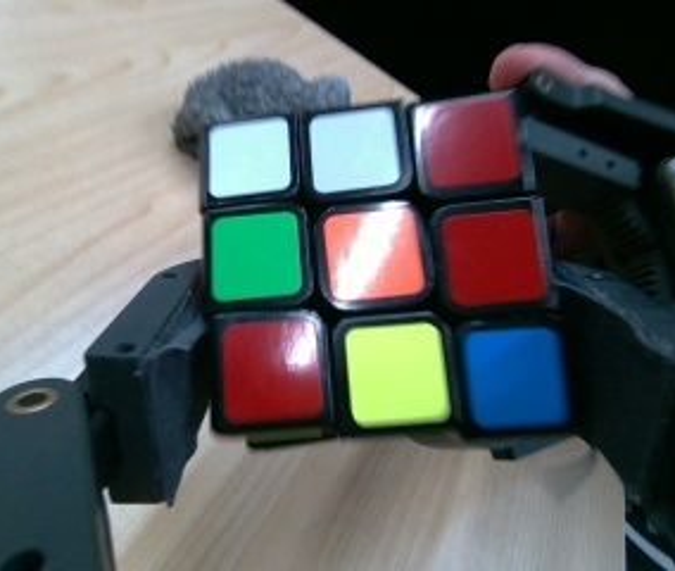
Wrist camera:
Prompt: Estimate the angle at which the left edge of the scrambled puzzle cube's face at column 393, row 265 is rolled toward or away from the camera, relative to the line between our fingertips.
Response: 5° away

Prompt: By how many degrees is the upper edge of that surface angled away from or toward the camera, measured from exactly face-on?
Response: 10° away

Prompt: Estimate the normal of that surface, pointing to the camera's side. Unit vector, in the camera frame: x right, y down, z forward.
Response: [-0.07, -0.13, -0.99]

